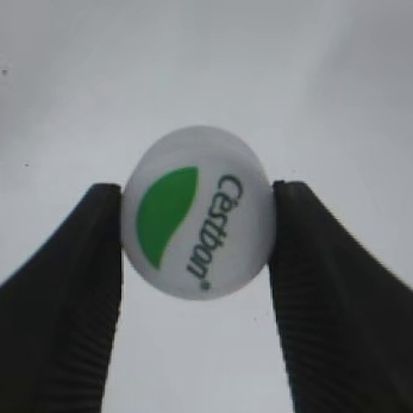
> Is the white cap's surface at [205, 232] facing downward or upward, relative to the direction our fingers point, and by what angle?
upward by 16 degrees
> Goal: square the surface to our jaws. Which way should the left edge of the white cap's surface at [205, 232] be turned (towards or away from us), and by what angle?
turn it away from us by 2 degrees
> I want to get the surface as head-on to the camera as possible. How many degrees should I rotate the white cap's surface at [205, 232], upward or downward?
turn it upward by 21 degrees
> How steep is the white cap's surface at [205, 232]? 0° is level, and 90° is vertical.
9 degrees
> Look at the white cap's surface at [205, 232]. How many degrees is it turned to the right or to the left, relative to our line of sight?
to the right by 4 degrees
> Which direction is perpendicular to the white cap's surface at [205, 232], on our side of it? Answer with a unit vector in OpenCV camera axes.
(0.06, 0.31, -0.95)
